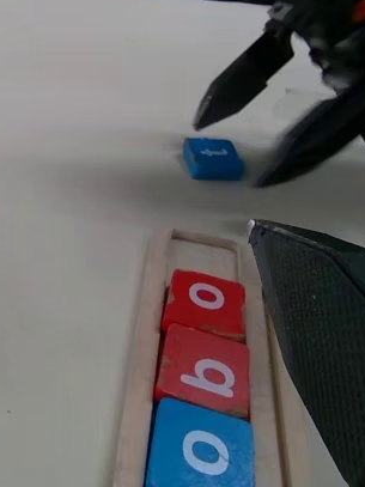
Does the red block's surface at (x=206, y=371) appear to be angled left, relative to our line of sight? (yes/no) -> No.
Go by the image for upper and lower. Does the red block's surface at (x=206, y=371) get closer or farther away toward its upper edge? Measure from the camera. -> Farther away.
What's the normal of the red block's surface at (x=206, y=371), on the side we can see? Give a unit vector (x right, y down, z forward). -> [0.21, -0.71, -0.67]
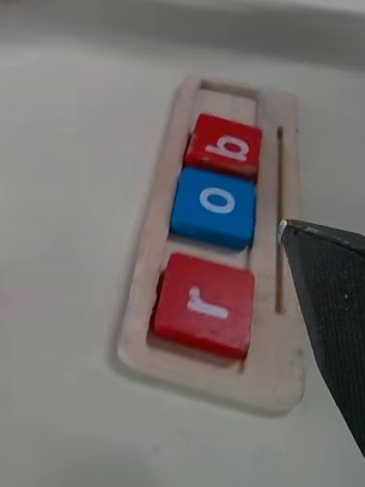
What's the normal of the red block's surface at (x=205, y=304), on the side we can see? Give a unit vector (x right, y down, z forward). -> [0.21, -0.58, -0.79]
